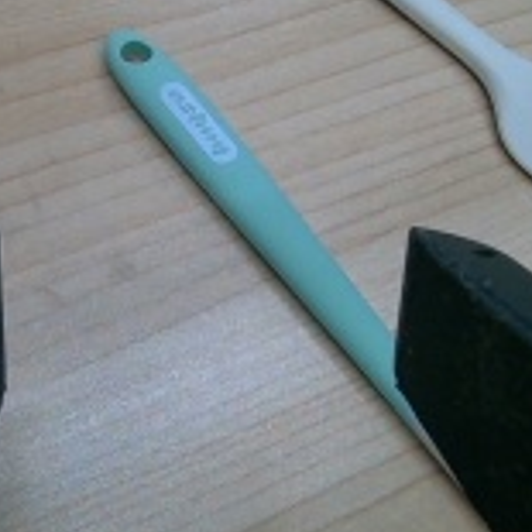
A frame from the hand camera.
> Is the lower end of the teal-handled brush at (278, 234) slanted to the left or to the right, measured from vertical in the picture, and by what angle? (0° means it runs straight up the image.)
39° to the right.
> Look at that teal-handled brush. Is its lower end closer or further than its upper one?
Closer.
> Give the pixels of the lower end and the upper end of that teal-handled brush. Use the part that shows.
(452, 453) and (116, 32)
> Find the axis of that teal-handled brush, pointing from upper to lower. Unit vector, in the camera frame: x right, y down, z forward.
(0.60, 0.78, -0.15)
